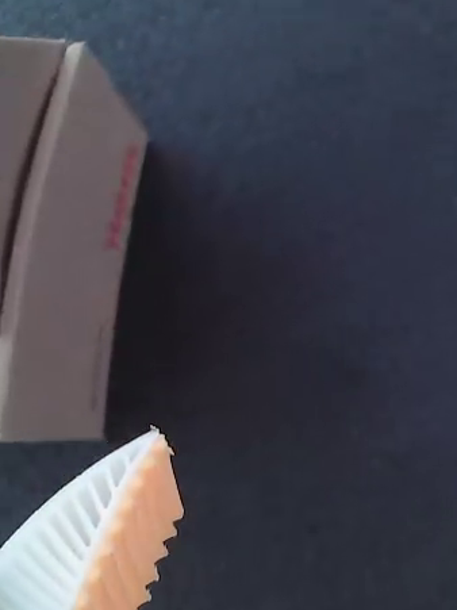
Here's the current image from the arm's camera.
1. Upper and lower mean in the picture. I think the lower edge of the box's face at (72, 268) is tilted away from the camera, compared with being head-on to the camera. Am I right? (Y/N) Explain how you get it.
Normal (right, down, forward): x=0.97, y=0.11, z=-0.20
Result: Y
